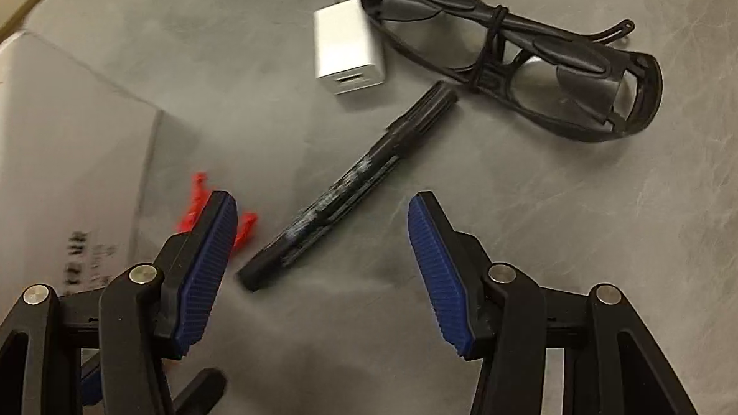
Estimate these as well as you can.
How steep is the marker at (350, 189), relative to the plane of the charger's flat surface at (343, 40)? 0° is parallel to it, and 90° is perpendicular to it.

3 deg

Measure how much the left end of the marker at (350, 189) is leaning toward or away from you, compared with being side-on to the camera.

Away from me by 10 deg

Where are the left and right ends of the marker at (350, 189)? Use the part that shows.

(243, 286) and (450, 86)

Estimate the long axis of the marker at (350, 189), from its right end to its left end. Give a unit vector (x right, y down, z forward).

[-0.71, 0.69, 0.15]

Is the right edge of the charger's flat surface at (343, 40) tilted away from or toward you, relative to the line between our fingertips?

Toward me

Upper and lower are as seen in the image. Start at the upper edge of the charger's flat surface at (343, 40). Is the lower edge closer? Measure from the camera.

Yes

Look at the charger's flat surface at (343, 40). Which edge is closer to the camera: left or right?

The right edge

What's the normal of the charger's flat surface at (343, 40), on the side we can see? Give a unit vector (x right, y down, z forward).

[-0.37, -0.12, -0.92]

